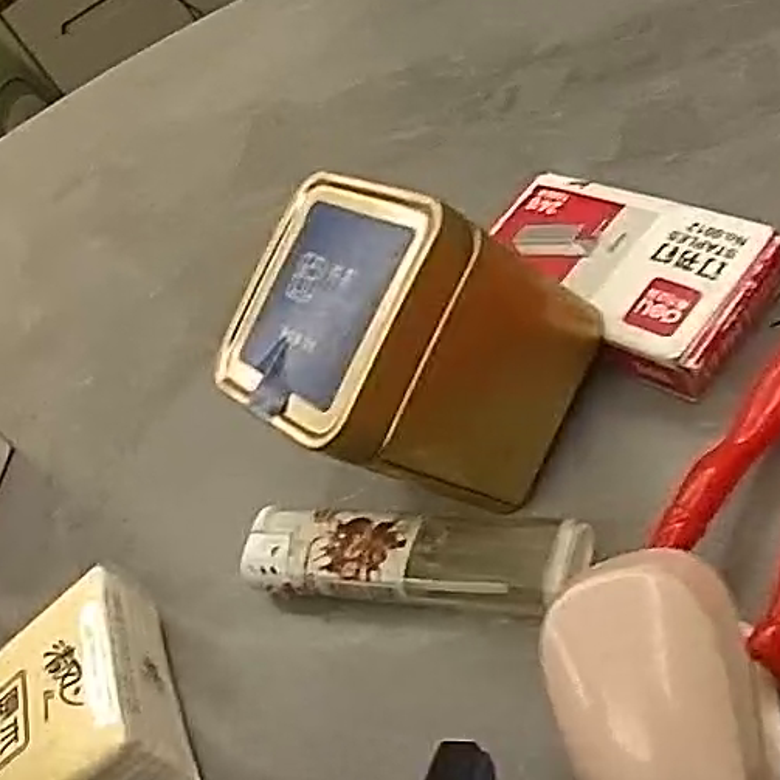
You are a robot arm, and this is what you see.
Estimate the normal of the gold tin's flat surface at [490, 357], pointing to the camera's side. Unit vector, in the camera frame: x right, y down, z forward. [0.57, 0.28, -0.77]
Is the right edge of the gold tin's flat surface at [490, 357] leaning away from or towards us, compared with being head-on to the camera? away
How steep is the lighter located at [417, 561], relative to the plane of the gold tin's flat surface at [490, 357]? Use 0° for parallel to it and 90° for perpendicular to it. 64 deg
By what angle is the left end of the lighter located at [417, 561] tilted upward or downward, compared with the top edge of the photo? up by 3 deg
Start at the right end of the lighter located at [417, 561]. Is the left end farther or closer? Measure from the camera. farther
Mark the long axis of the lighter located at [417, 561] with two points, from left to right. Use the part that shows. [240, 552] and [595, 568]
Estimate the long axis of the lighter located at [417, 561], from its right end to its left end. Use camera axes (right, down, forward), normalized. [-0.82, 0.05, 0.57]
